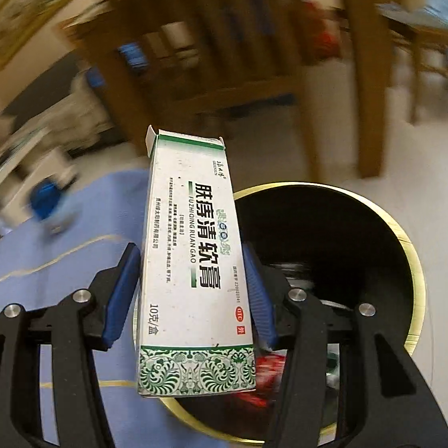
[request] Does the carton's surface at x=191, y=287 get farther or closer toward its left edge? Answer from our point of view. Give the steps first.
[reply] Normal (right, down, forward): x=0.33, y=-0.53, z=-0.78
Result: Closer
